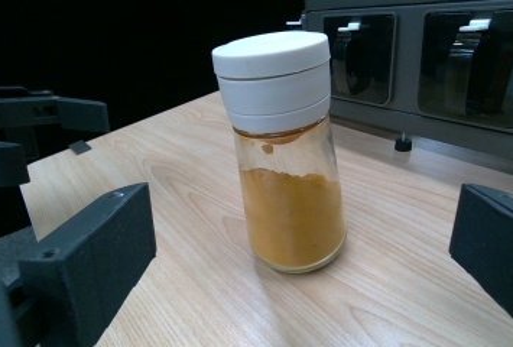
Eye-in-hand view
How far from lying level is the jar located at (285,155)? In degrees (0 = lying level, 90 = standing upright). 88°
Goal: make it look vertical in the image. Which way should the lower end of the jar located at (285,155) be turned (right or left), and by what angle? Turn it left by 8°
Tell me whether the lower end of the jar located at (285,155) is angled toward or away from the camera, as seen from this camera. Away
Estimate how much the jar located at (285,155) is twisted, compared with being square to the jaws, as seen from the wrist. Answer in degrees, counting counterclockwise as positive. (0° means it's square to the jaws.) 8
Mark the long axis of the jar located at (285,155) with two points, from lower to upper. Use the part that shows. (300,272) and (268,33)
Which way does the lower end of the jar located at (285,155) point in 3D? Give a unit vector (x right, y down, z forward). (0.16, 0.85, 0.50)
